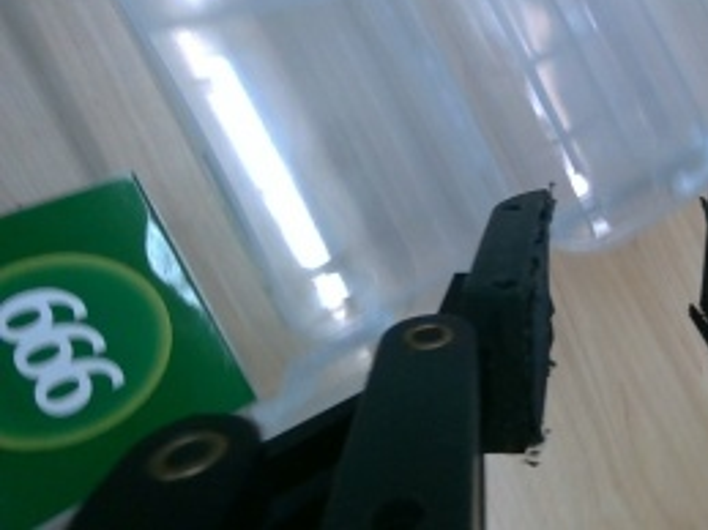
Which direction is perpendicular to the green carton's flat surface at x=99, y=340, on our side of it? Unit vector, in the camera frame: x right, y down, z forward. (0.13, -0.12, -0.98)
